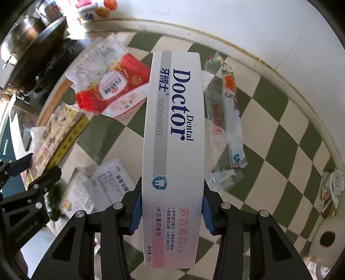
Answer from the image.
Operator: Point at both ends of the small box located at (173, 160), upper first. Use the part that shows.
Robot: (178, 51) and (167, 268)
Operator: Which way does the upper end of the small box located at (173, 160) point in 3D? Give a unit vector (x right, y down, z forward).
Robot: x=0.05, y=-0.99, z=0.15
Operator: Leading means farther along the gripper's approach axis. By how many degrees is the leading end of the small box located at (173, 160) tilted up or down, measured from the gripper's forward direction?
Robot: 70 degrees up
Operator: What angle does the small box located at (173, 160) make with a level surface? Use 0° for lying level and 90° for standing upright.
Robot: 3 degrees
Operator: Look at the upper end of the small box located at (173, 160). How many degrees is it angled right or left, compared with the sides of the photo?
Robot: 3 degrees right
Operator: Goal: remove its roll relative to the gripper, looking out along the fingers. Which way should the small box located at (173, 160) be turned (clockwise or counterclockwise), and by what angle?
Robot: Turn it 3 degrees counterclockwise
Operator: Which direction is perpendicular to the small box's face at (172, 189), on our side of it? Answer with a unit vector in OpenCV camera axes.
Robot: x=0.05, y=-0.17, z=-0.99
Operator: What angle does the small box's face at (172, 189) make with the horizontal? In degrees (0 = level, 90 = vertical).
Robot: 5 degrees
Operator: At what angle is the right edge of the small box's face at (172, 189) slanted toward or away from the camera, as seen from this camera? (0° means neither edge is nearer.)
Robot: 3 degrees away
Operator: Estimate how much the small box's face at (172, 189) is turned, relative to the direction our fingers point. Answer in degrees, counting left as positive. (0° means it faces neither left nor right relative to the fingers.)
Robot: -2
